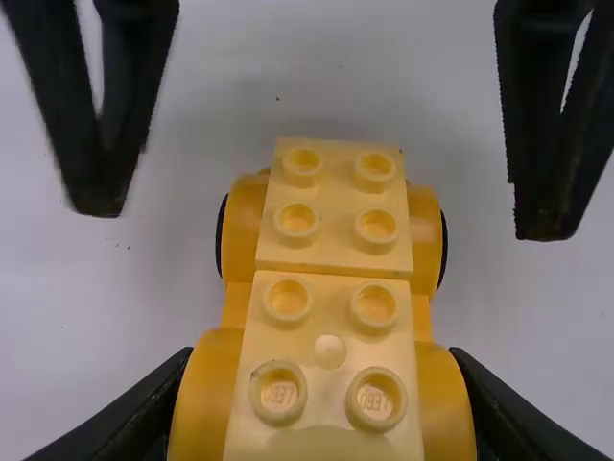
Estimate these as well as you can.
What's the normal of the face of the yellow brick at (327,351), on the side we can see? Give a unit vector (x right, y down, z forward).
x=0.01, y=-0.55, z=-0.83
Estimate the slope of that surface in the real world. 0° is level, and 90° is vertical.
2°
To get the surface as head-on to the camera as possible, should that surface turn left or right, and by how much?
turn it 4° left
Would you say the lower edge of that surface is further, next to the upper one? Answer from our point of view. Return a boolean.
false
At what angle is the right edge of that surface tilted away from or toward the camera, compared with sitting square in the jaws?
2° away from the camera
